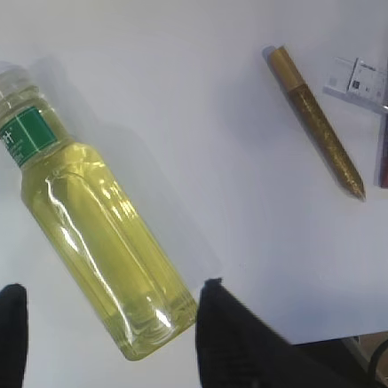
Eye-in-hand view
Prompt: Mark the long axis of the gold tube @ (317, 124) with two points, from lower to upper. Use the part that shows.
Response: (362, 200) and (273, 50)

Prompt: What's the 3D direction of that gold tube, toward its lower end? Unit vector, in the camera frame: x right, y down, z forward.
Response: (0.51, 0.85, 0.13)

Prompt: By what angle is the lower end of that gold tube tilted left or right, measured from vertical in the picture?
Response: right by 31 degrees

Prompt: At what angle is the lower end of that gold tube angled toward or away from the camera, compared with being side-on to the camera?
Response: away by 7 degrees

